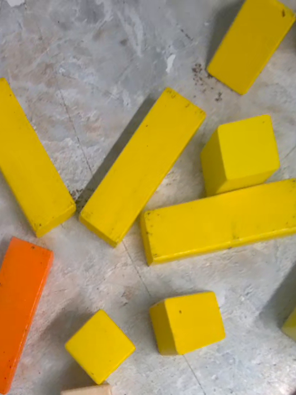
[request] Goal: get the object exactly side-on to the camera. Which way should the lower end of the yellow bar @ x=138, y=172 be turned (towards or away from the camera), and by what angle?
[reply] Turn it away from the camera by 25 degrees
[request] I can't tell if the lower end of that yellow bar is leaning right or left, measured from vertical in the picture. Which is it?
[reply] Left
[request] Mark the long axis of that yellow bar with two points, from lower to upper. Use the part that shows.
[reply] x=99, y=236 and x=184, y=97
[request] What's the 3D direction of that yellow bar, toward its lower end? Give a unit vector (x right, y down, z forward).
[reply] (-0.50, 0.78, -0.38)
